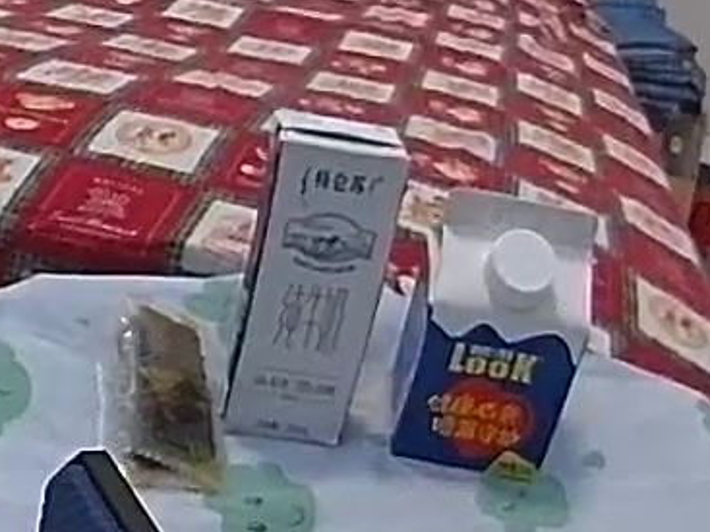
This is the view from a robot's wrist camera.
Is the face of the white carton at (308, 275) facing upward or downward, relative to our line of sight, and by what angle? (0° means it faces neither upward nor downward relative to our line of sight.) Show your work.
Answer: Normal (right, down, forward): (0.13, 0.39, -0.91)
Result: 24 deg downward.
